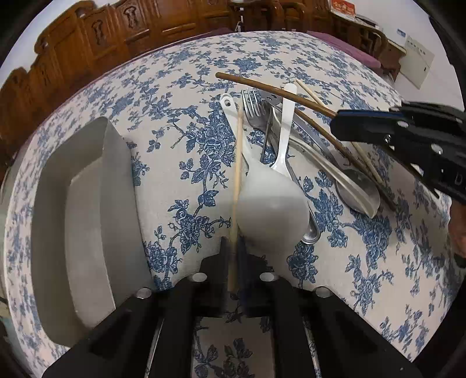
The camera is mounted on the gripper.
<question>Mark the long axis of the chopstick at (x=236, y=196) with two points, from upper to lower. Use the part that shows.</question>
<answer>(x=241, y=101) and (x=230, y=292)</answer>
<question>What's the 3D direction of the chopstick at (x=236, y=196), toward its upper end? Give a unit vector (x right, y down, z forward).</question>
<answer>[0.06, -0.88, 0.47]</answer>
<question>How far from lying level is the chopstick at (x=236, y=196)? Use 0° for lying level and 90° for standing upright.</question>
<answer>1°</answer>
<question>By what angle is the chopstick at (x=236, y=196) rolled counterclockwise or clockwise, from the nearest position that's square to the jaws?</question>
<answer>CW by 4°</answer>
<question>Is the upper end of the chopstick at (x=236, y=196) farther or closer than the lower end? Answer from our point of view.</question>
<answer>Farther</answer>
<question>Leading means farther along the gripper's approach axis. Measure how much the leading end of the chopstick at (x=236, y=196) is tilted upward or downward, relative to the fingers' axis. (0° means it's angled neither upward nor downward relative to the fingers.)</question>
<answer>Up by 50°</answer>
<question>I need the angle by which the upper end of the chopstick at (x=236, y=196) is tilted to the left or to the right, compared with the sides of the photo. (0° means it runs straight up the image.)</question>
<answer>Right by 3°</answer>
